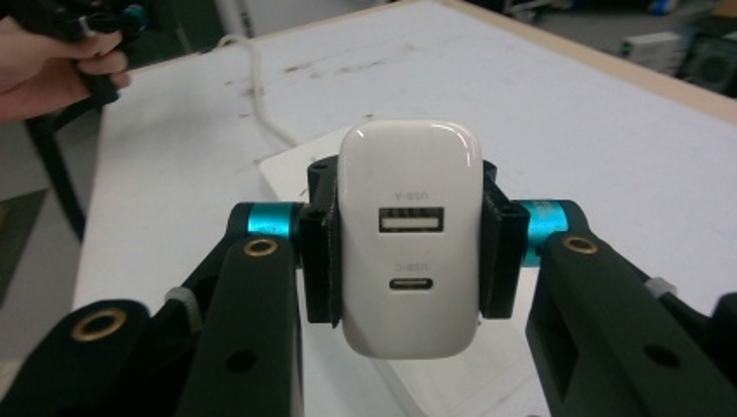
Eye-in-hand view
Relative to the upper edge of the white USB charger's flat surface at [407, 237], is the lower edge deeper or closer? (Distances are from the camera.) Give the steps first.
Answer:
Normal (right, down, forward): x=-0.03, y=0.09, z=-1.00
Result: deeper
